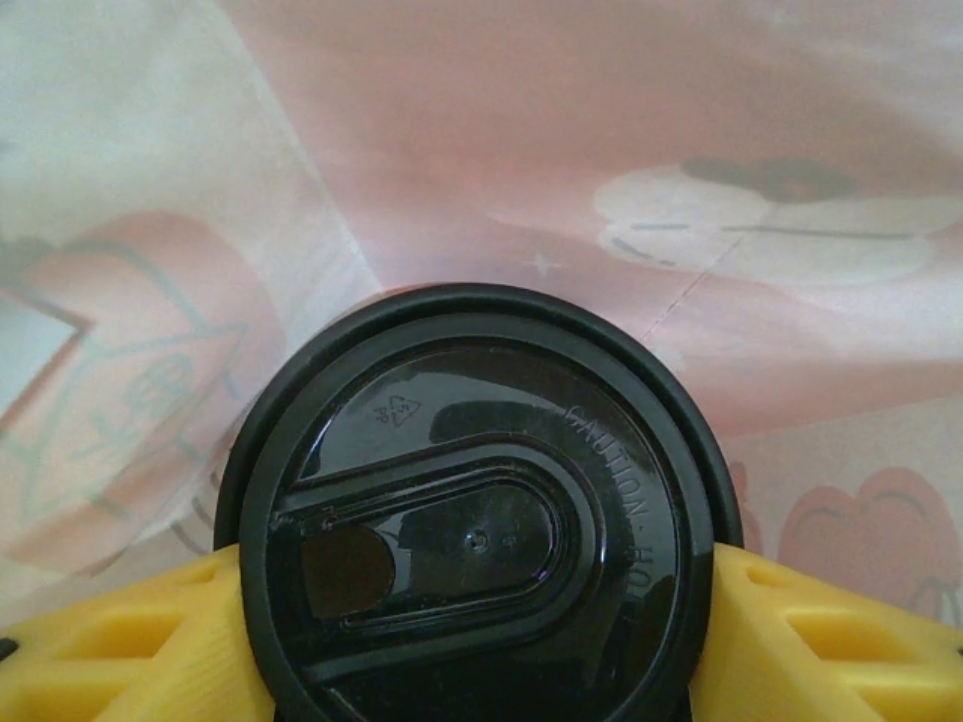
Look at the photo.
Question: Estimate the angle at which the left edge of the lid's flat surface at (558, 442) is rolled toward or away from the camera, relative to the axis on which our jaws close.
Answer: toward the camera by 3°

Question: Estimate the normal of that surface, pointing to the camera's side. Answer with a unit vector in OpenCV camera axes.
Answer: x=0.04, y=-0.26, z=-0.96

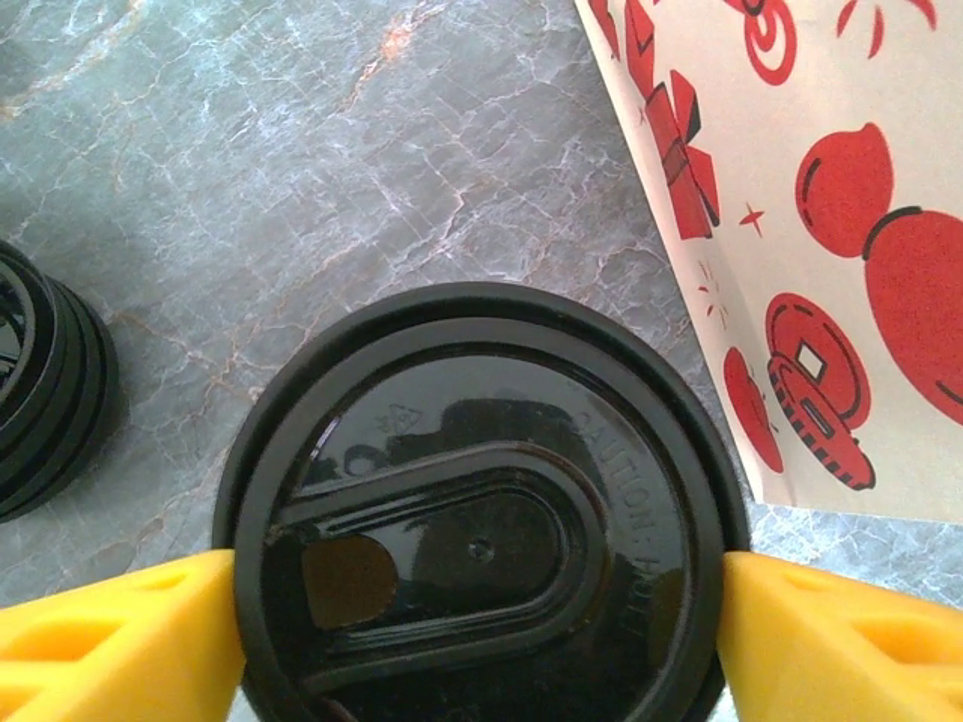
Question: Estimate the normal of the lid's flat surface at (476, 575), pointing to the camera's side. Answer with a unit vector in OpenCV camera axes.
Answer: x=0.02, y=-0.13, z=-0.99

